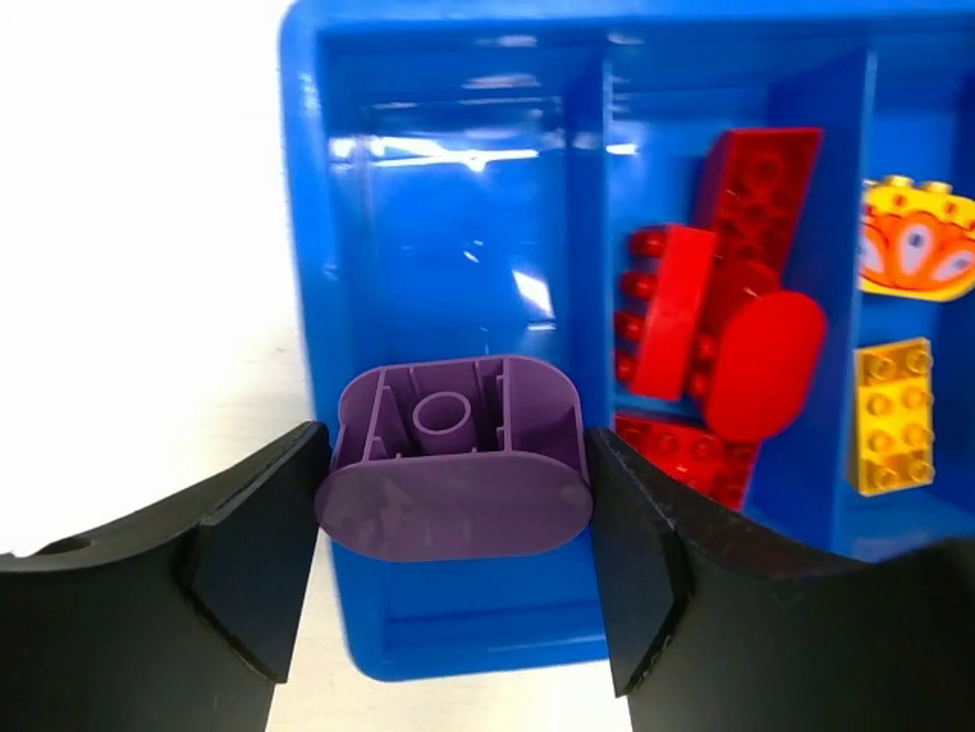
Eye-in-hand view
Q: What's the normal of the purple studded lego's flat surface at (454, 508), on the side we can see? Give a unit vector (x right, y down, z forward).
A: [-0.02, 0.57, -0.82]
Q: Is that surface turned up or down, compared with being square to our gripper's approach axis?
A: up
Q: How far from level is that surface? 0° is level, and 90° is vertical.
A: 23 deg
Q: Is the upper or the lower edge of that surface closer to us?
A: the upper edge
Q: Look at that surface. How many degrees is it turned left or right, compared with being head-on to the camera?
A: 5 deg left
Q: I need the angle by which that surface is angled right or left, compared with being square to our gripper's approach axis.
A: 1 deg left
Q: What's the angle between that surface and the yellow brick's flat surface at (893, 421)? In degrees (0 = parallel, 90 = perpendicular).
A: 27 deg
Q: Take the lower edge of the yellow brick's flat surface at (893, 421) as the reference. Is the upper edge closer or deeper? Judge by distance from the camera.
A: closer
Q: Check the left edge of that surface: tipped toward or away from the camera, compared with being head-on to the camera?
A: toward the camera
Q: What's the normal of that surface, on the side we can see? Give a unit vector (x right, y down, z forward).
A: [0.08, 0.14, -0.99]
